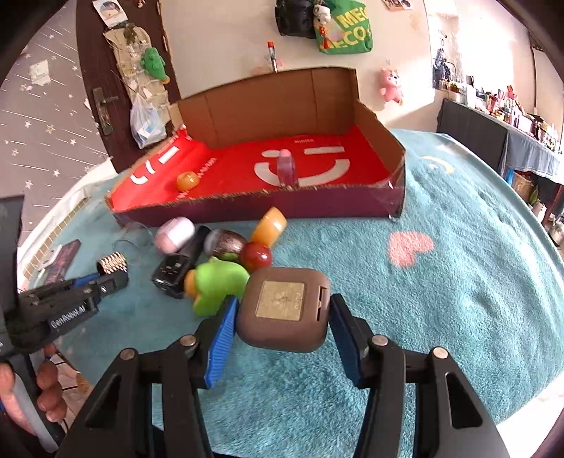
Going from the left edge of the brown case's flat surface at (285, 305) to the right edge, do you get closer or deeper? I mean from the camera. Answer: closer
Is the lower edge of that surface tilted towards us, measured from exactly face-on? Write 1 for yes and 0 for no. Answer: 1
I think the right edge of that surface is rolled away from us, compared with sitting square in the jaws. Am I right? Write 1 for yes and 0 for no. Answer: 0
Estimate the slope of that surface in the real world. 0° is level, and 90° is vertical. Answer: 4 degrees
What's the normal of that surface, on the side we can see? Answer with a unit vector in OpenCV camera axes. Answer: [-0.14, -0.70, -0.70]
